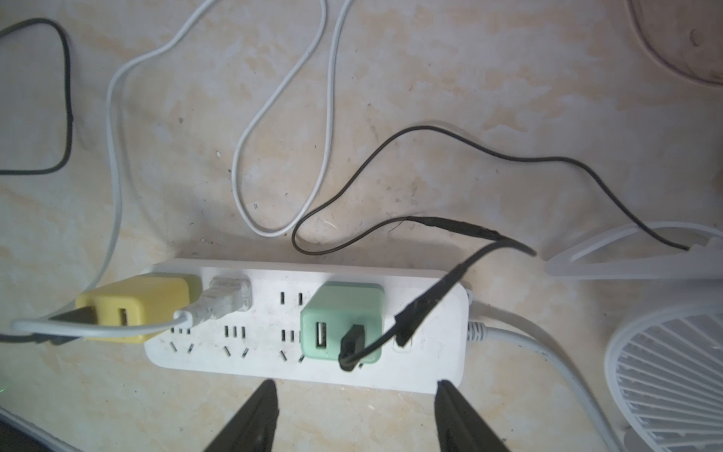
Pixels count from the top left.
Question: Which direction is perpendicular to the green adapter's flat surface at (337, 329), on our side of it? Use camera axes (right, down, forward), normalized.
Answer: [-0.02, 0.00, -1.00]

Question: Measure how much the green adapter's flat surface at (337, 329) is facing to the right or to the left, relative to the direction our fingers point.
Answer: left by 2 degrees

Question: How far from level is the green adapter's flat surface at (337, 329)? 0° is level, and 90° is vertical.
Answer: 8 degrees

